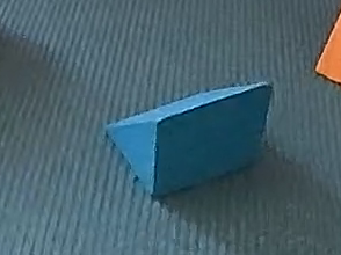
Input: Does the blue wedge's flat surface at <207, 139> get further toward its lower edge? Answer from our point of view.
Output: Yes.
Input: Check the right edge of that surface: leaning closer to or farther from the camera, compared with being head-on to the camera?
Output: Farther.
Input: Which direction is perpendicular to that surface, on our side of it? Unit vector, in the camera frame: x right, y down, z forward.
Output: x=0.49, y=0.61, z=-0.62
